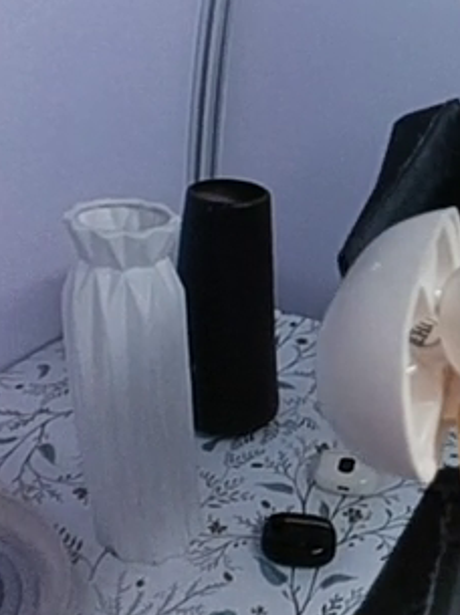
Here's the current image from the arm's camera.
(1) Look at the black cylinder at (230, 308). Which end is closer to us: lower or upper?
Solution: Upper
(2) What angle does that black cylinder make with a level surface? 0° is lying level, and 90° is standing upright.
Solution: 86°
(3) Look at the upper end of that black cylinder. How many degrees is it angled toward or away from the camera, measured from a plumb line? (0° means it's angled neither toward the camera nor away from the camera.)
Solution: 3° away
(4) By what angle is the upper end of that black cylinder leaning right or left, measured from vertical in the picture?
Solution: 2° left
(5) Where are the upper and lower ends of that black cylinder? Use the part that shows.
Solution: (229, 180) and (238, 436)
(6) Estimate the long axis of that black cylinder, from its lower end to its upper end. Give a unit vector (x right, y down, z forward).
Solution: (-0.02, -0.93, -0.38)
